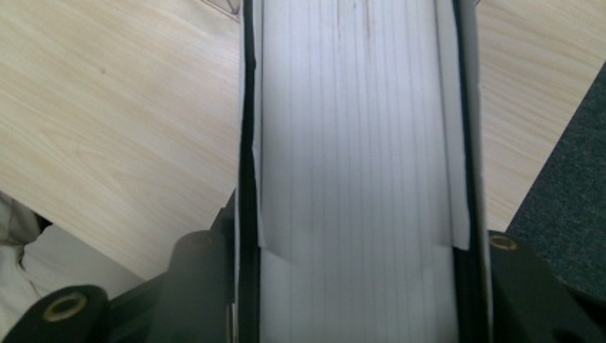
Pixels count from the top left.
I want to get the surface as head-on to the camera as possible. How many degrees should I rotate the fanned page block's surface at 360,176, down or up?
Turn it 3° down.
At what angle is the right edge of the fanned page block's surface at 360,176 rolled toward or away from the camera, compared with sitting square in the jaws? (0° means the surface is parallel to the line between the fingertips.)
1° toward the camera.
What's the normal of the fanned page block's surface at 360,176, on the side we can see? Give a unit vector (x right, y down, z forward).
[-0.01, -0.07, -1.00]
